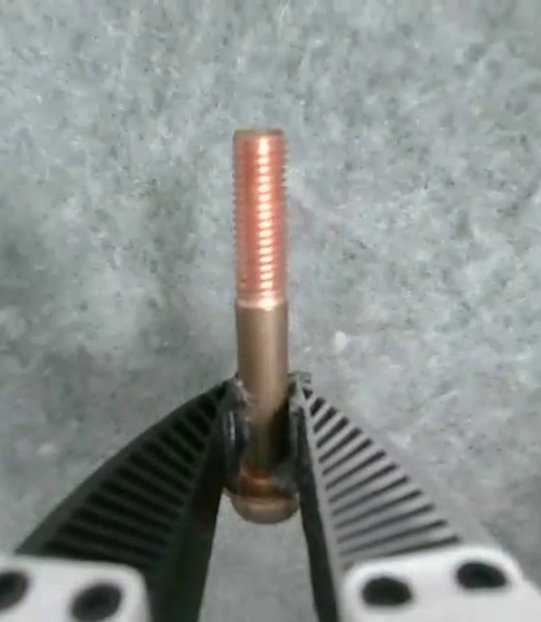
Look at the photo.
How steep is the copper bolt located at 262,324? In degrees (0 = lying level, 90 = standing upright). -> 4°
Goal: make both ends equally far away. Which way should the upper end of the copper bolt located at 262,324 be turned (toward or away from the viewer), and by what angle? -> turn it 21° away from the viewer
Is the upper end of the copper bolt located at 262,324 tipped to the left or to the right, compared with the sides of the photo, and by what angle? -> 0°
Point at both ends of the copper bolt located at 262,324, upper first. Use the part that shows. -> 261,130 and 263,521
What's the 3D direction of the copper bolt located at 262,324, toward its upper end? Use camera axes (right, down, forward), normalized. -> (0.00, -0.95, -0.30)
